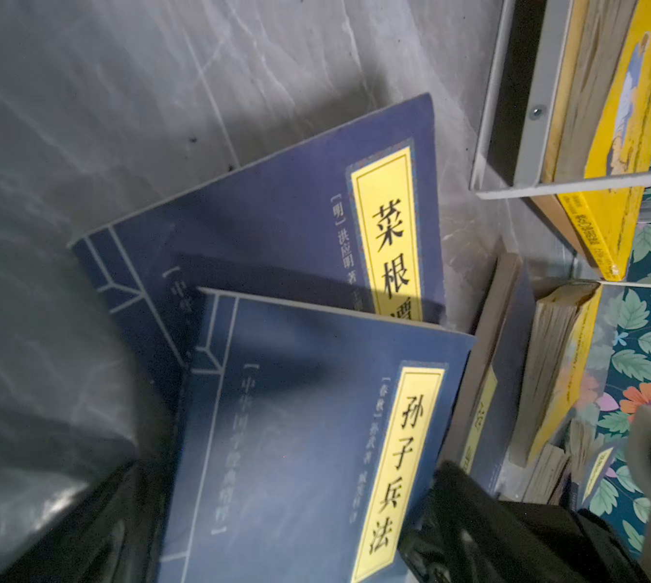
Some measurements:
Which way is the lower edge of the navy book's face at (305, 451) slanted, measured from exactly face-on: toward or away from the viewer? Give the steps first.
Normal (right, down, forward): [0.60, 0.16, -0.78]
Result: Away.
